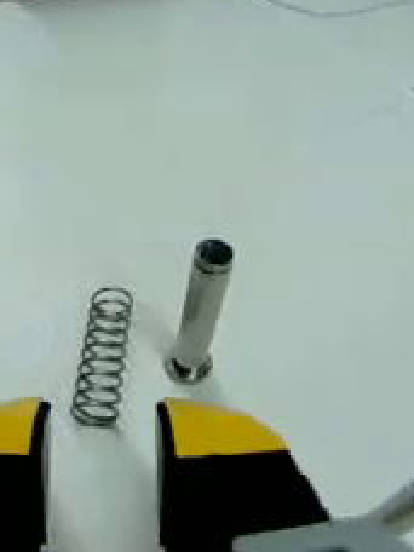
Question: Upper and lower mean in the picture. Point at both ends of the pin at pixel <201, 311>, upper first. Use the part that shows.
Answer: <217, 239> and <183, 383>

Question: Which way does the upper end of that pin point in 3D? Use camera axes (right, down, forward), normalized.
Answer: (0.14, -0.68, -0.72)

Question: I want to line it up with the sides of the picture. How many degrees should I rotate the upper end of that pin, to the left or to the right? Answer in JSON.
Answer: {"turn": "left", "degrees": 13}

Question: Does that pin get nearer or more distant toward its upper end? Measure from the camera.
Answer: nearer

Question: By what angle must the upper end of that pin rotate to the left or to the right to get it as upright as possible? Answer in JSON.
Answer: {"turn": "none", "degrees": 0}

